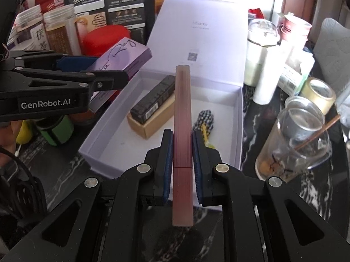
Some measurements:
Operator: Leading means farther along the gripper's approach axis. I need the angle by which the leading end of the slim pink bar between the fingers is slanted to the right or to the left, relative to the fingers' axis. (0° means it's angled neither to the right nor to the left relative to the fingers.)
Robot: Left by 1 degree
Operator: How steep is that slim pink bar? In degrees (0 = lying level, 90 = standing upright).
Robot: 11 degrees
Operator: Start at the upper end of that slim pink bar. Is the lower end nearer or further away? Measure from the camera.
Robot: Nearer
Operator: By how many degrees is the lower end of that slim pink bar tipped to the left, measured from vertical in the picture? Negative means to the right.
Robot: -1
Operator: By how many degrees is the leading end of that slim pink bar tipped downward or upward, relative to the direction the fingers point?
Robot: Up by 35 degrees
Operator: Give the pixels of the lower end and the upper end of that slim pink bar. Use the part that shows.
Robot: (183, 226) and (181, 65)
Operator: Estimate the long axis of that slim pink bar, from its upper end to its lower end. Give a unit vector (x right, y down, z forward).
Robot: [-0.01, 0.90, -0.44]
